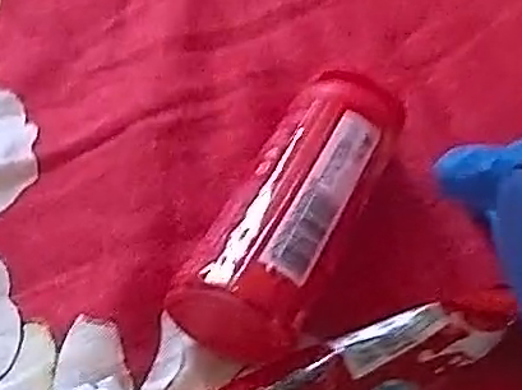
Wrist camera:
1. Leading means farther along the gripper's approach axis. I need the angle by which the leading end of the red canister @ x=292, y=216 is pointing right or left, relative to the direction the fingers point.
31° right
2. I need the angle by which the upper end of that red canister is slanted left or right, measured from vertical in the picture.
31° right
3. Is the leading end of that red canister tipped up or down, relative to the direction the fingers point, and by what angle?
23° up
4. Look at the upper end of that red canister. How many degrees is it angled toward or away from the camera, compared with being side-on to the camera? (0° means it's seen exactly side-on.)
35° away
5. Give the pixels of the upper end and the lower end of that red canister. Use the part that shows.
x=371, y=79 and x=209, y=350
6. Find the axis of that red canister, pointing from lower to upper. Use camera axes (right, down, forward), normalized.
(0.45, -0.71, 0.55)
